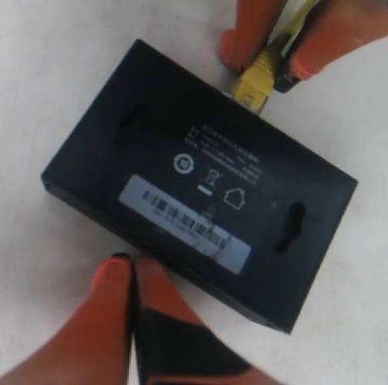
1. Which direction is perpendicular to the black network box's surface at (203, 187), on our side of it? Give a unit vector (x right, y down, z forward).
[0.29, -0.15, -0.94]
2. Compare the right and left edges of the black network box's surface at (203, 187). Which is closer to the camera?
left
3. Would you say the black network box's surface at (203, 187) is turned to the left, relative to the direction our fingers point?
no
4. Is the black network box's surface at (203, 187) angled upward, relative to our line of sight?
yes
